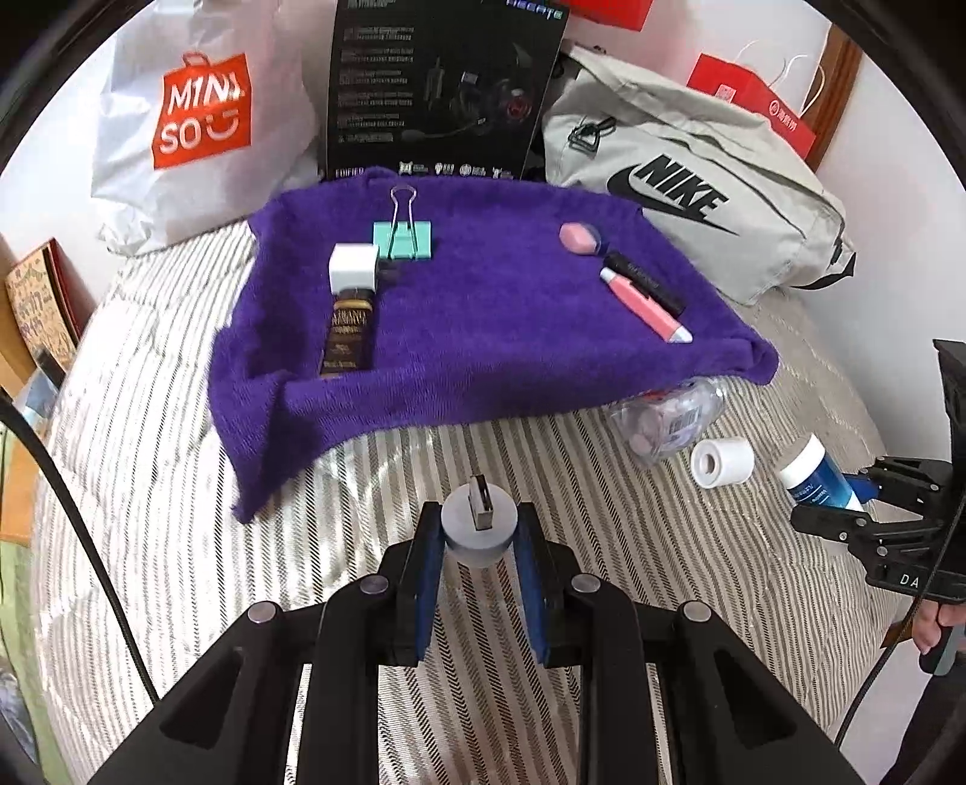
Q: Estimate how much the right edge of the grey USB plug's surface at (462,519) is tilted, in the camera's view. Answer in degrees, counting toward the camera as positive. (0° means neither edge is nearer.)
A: -4
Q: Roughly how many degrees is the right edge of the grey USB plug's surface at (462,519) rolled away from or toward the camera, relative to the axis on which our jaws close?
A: 4 degrees away
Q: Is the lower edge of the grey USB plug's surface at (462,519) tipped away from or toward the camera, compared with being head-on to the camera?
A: toward
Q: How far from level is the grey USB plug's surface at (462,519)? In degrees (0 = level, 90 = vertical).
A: 6 degrees
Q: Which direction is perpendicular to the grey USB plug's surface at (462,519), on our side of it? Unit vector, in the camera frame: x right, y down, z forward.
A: x=0.10, y=-0.64, z=-0.76
